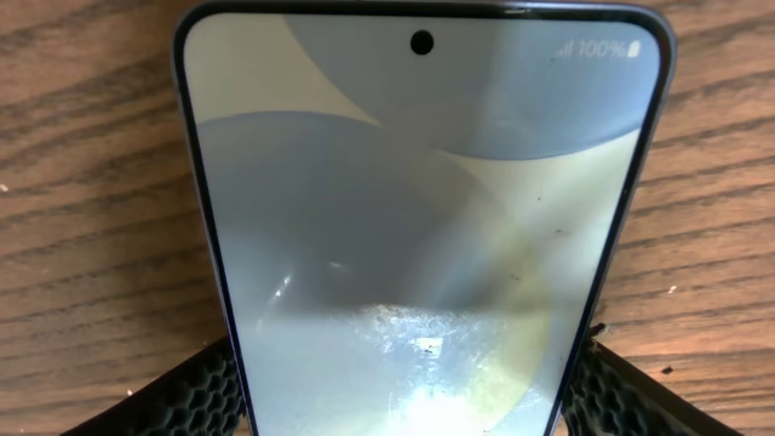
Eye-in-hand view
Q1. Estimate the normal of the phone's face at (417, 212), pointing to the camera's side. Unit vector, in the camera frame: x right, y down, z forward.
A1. x=-0.01, y=0.47, z=-0.88

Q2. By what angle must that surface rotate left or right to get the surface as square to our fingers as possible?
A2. 0 deg

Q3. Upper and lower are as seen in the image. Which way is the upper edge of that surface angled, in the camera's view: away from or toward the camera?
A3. toward

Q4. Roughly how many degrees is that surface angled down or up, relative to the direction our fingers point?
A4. 2 deg down

